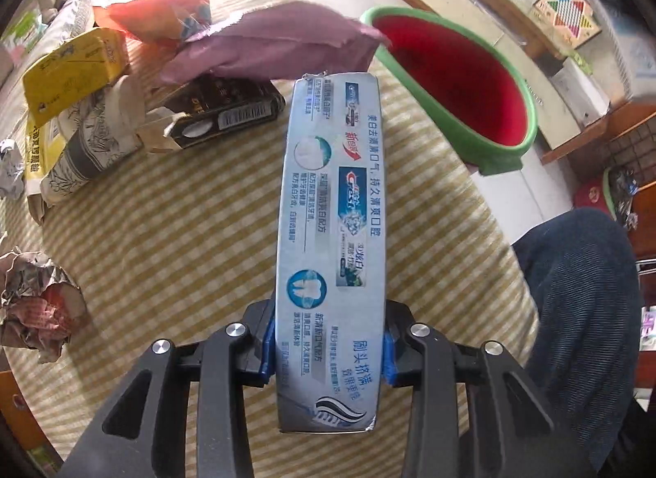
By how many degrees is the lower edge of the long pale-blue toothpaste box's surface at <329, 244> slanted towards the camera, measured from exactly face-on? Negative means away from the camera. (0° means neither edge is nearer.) 6
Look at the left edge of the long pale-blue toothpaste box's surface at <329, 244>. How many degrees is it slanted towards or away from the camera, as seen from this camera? towards by 2°
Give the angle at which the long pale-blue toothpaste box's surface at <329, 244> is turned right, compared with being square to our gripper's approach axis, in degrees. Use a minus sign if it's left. 1
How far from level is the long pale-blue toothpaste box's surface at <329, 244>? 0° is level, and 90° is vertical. 6°
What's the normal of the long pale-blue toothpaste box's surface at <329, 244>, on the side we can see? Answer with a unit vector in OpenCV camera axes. [0.02, -0.12, -0.99]
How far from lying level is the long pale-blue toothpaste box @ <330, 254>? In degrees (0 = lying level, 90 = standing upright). 1°
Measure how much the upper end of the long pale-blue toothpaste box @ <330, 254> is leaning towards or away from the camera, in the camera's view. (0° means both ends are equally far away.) away by 6°
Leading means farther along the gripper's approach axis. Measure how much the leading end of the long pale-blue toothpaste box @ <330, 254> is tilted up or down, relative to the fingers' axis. up by 64°
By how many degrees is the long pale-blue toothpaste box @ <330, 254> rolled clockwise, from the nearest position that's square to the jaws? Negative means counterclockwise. 1
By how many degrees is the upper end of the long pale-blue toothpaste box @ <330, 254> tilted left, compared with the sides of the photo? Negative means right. -1
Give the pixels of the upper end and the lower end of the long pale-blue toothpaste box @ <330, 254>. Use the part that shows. <333, 71> and <326, 435>
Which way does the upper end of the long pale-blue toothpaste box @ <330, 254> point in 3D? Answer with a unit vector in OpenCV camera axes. [0.02, -0.99, 0.12]
